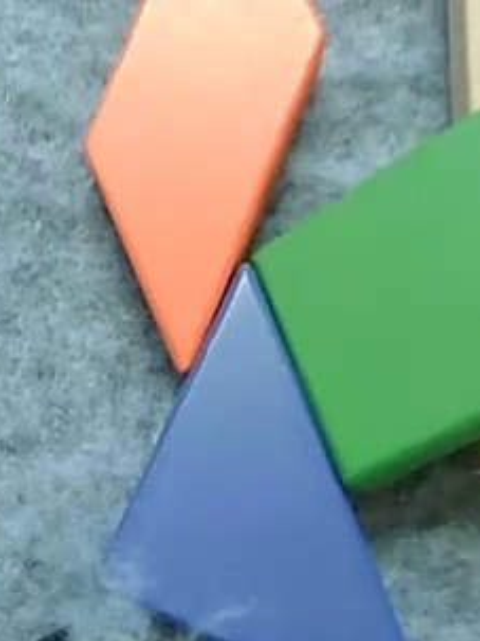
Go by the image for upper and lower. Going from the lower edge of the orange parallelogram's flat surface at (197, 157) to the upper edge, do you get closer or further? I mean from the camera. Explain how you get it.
Normal (right, down, forward): [-0.01, -0.23, -0.97]
Result: Further
